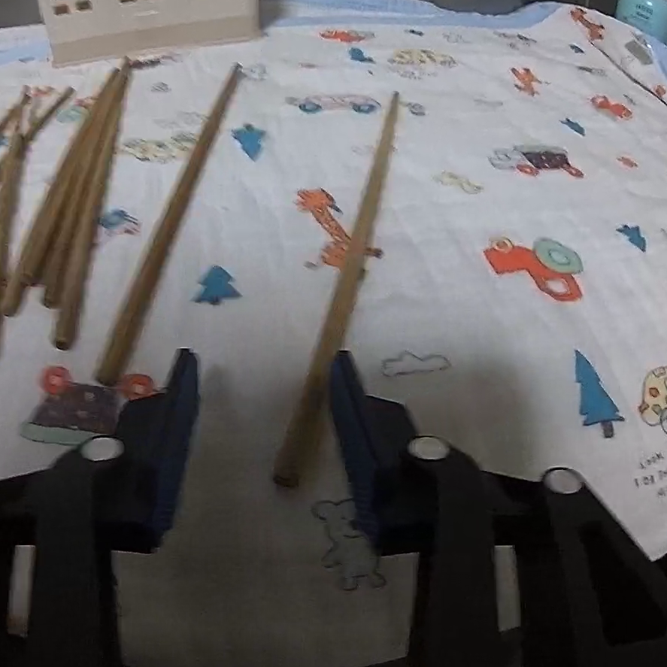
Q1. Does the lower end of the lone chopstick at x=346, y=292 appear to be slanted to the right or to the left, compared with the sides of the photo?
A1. Left

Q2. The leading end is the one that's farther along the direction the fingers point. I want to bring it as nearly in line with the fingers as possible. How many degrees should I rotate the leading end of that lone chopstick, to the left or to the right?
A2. Turn it left by 22°

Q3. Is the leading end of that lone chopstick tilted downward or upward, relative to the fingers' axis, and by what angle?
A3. Up by 30°

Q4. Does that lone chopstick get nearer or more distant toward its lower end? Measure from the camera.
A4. Nearer

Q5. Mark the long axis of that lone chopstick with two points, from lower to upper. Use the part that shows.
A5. x=282, y=488 and x=397, y=92

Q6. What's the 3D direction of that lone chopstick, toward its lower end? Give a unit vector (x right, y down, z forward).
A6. [-0.23, 0.78, -0.58]

